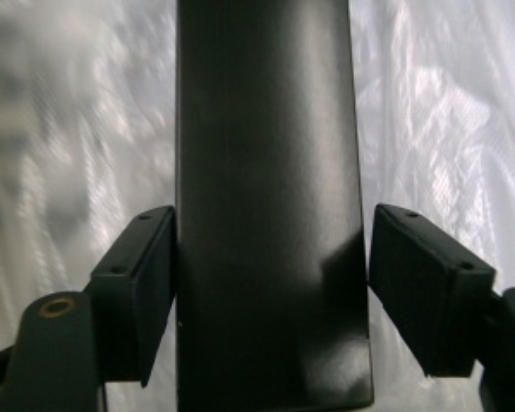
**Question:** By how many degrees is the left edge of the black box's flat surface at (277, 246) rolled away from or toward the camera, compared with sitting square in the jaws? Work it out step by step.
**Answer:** Normal (right, down, forward): x=0.07, y=-0.20, z=-0.98
Line between the fingertips: x=1.00, y=0.01, z=0.04
Result: toward by 2°

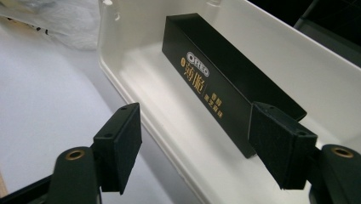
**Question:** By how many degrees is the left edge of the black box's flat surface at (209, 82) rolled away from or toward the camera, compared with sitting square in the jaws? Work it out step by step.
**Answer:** Normal (right, down, forward): x=-0.84, y=0.31, z=-0.45
Line between the fingertips: x=1.00, y=0.01, z=0.01
Result: away by 57°

